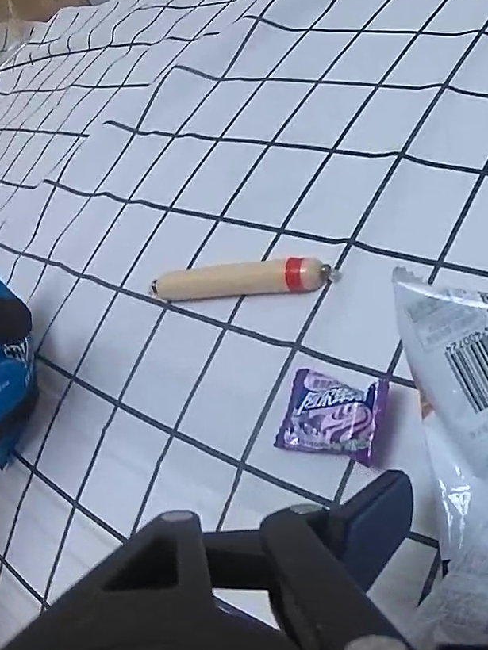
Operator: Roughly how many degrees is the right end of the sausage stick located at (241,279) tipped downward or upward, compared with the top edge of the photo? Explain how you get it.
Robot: Ends: right (332,272); left (151,288)
Result: Up by 5 degrees
